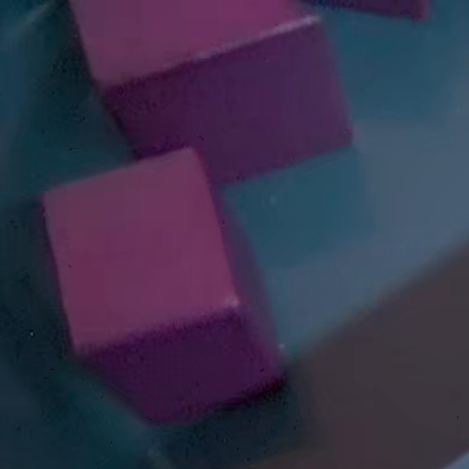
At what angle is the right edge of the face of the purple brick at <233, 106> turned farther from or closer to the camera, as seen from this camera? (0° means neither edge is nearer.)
Farther from the camera by 13°
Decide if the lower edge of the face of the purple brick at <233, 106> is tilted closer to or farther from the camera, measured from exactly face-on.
Farther from the camera
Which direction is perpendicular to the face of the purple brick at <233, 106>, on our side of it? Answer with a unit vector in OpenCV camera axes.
(0.17, 0.74, -0.65)
